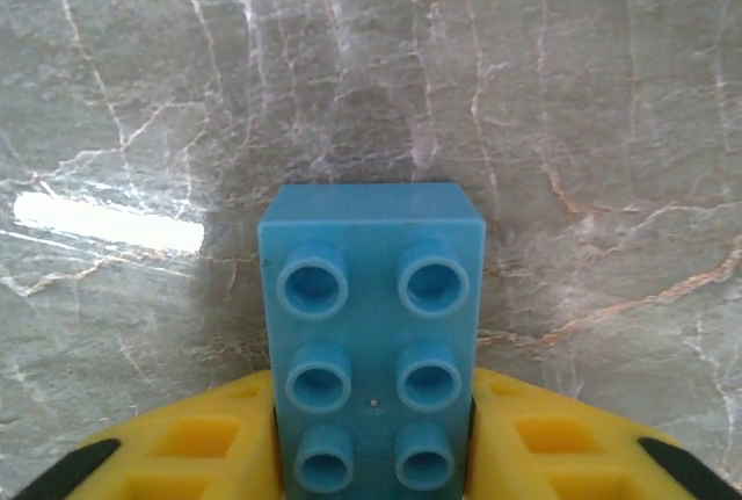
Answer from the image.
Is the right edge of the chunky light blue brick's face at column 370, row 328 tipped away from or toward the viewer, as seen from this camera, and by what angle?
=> 3° away.
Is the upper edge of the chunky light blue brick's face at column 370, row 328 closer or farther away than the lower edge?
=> Closer.
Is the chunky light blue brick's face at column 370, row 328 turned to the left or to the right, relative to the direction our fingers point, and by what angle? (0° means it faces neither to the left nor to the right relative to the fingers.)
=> 3° right.
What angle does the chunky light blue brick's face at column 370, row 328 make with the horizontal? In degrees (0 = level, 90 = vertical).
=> 3°.
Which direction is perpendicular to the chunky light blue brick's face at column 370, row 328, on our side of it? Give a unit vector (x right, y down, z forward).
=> (0.05, 0.37, -0.93)
